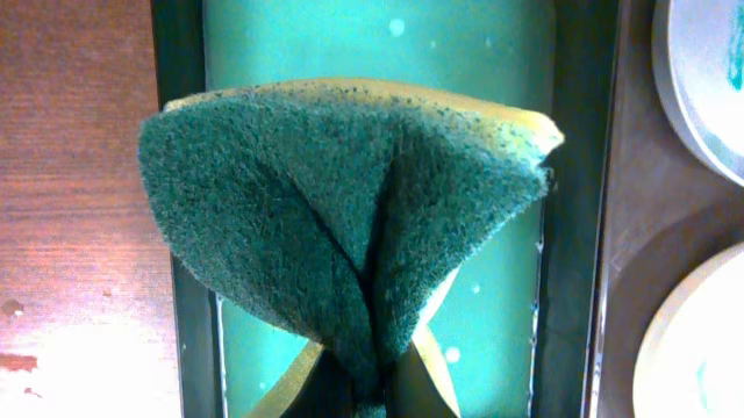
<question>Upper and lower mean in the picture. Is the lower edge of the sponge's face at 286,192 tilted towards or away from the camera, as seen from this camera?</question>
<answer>away</answer>
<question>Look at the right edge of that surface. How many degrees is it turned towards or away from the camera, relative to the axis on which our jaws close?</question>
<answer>towards by 2 degrees</answer>
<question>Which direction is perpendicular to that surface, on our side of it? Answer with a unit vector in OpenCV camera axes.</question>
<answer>(-0.04, 0.24, -0.97)</answer>
